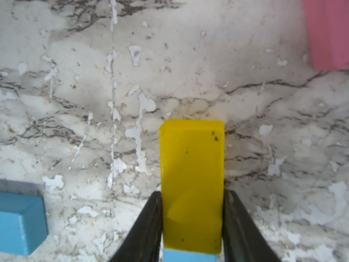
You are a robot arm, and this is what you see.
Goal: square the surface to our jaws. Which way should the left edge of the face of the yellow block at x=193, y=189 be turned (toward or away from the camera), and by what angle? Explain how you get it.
Normal (right, down, forward): [-0.19, 0.29, -0.94]
Line between the fingertips: [1.00, 0.01, -0.08]
Result: Turn it toward the camera by 6°

